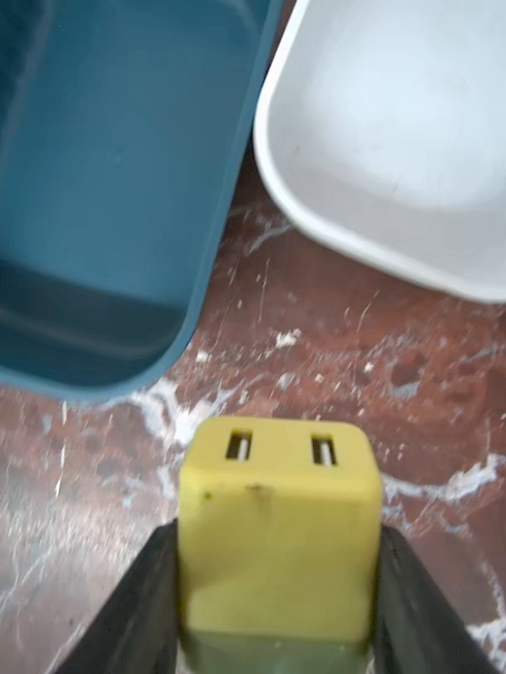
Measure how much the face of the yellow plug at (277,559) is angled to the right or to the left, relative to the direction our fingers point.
0°
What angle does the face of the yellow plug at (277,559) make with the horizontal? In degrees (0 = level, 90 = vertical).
9°
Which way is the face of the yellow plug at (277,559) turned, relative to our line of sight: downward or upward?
Downward
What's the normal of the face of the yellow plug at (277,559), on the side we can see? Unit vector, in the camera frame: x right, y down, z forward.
x=-0.06, y=0.18, z=-0.98
